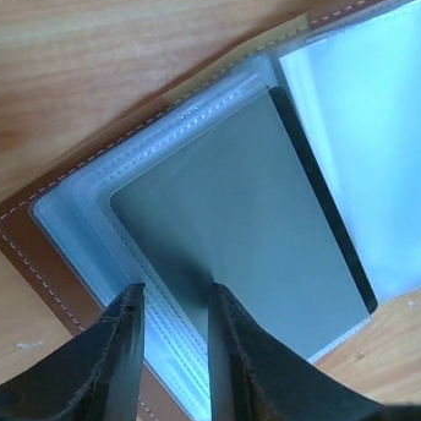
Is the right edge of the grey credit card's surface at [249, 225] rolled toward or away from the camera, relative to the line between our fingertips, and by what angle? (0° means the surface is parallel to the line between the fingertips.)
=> away by 14°
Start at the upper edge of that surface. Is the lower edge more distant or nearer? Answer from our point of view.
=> more distant
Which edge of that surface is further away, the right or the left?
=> right
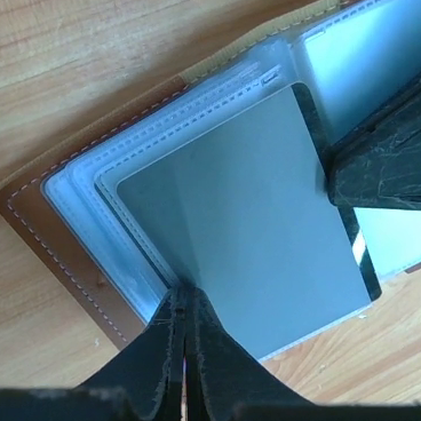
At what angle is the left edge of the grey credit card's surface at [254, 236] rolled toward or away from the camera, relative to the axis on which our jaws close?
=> toward by 9°
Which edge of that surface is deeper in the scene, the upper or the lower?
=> lower
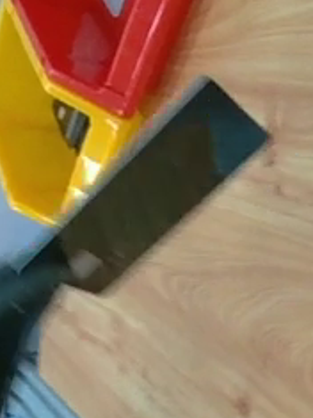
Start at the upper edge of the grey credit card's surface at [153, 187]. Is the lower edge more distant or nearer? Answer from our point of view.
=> more distant
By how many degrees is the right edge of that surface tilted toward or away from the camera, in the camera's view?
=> away by 19°
